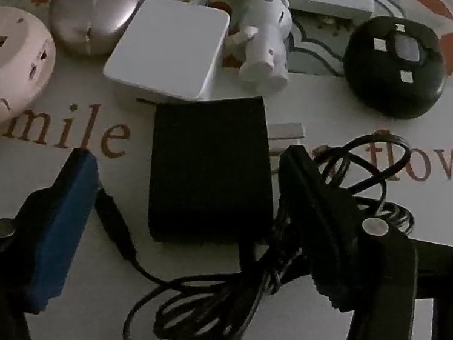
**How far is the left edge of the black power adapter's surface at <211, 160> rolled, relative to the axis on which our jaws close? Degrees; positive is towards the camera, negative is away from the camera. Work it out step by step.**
Normal (right, down, forward): x=-0.06, y=-0.37, z=-0.93
Line between the fingertips: x=0.99, y=-0.01, z=0.11
Result: -9

